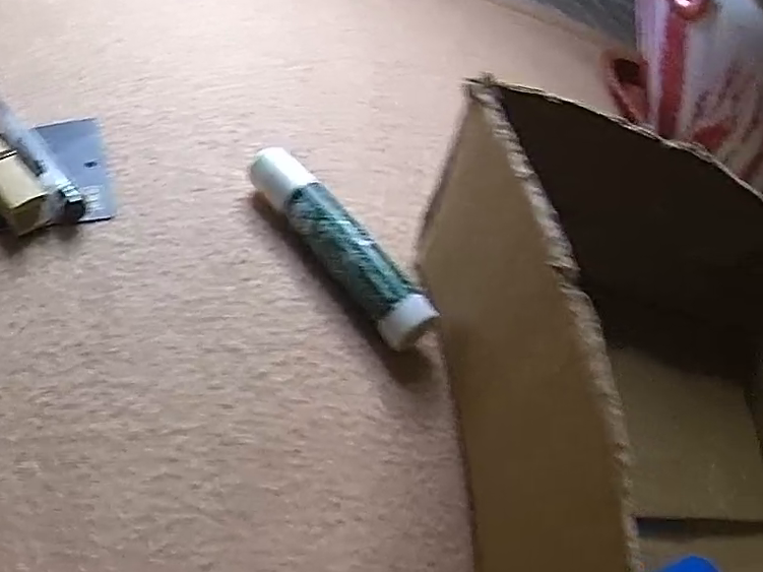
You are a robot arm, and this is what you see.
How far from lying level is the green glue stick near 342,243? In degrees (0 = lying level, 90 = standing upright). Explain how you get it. Ends: lower 420,338; upper 257,156
Axis, upper to lower (right, down, forward): (0.62, 0.71, -0.32)
Up: (0.32, -0.62, -0.72)
Result: 0 degrees
